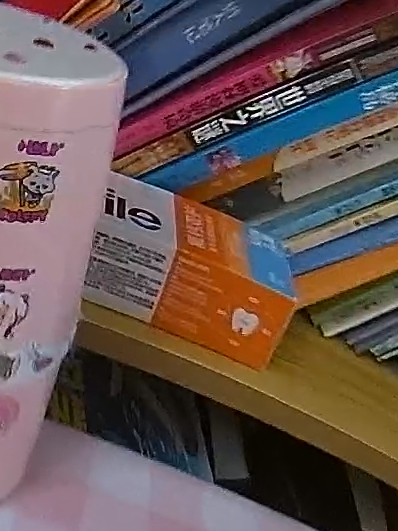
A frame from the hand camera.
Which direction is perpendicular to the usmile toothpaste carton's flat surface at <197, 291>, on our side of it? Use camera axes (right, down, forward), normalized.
(0.05, 0.41, -0.91)
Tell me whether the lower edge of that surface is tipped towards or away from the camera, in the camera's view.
away from the camera
